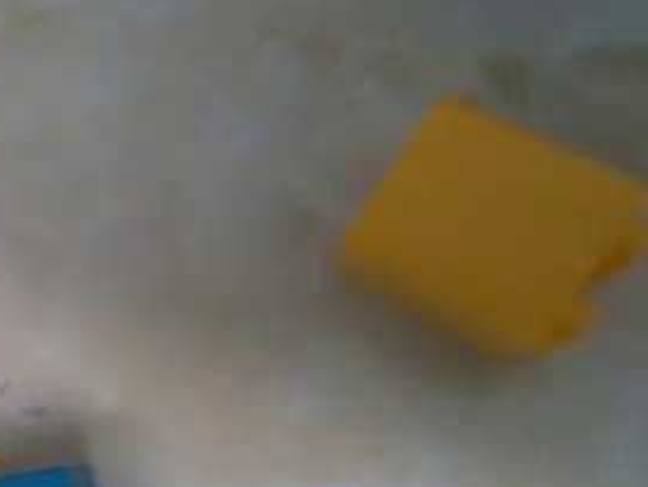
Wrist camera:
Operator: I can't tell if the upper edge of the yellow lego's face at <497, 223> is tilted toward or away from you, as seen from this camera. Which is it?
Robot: Away from me.
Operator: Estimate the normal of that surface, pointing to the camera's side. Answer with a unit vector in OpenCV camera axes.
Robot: (0.01, -0.18, -0.98)
